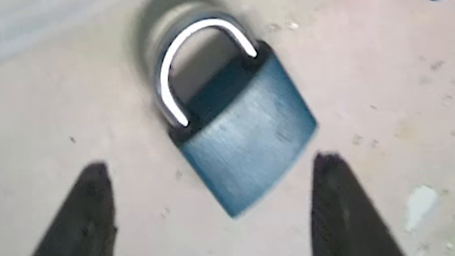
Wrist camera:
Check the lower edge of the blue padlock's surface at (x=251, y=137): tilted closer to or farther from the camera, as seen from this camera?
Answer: Farther
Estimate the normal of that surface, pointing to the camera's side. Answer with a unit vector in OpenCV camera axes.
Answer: [0.41, 0.50, -0.76]
